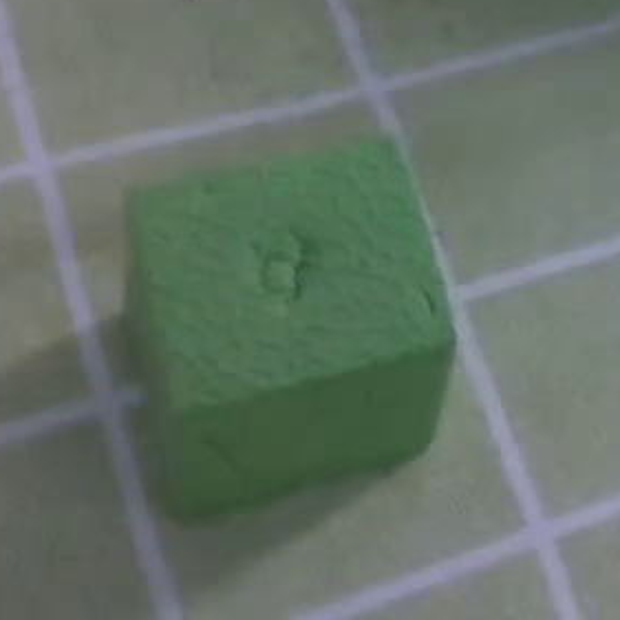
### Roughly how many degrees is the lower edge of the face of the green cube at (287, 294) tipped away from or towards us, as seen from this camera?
Towards by 27 deg.

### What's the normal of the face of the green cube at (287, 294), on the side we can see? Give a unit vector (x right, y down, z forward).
x=0.03, y=-0.45, z=-0.89

